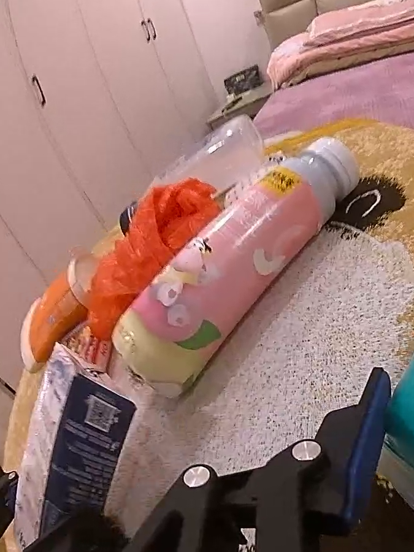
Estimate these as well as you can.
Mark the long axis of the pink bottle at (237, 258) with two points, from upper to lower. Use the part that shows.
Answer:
(351, 152) and (139, 376)
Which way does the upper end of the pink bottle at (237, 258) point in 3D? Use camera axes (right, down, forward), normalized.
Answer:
(0.70, -0.70, 0.15)
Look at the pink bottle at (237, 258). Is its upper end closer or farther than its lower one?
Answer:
farther
